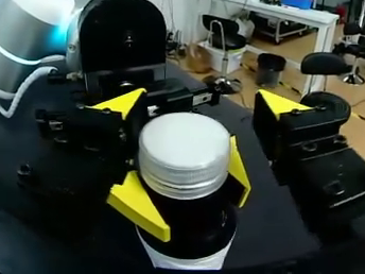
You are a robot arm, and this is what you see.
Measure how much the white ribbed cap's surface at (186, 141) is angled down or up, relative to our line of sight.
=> Up by 37 degrees
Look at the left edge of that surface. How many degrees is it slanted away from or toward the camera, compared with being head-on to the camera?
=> Toward by 1 degree
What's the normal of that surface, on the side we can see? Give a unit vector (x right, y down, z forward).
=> x=0.00, y=-0.62, z=-0.79
